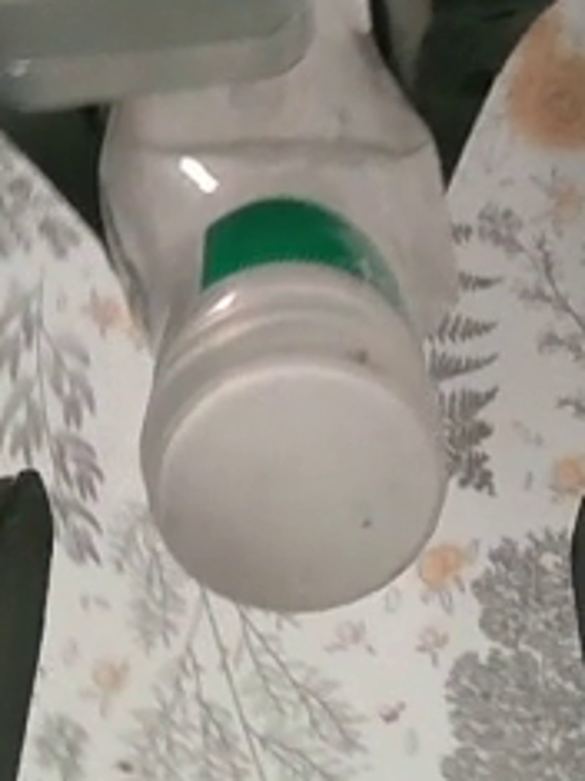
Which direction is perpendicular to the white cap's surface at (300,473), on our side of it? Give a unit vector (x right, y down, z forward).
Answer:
x=0.04, y=0.42, z=-0.90
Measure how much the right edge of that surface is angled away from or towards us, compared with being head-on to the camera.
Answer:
3 deg away from us
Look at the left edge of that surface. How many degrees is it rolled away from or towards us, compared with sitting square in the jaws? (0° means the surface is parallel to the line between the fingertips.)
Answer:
4 deg towards us
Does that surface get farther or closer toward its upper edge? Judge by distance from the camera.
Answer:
closer
